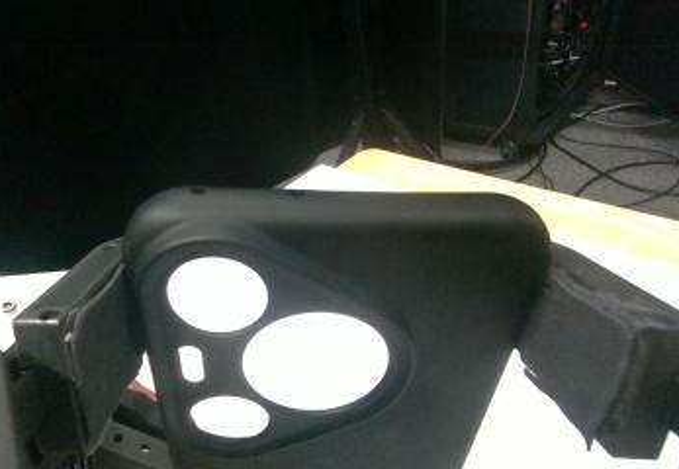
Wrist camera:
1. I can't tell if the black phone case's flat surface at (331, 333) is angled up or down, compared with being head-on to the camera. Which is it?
Down
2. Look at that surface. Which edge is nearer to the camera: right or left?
The left edge
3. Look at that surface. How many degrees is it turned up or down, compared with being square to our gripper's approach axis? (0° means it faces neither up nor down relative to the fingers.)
6° down
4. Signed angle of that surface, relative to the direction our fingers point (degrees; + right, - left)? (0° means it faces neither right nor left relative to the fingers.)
2
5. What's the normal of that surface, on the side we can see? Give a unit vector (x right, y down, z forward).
[0.15, 0.41, -0.90]
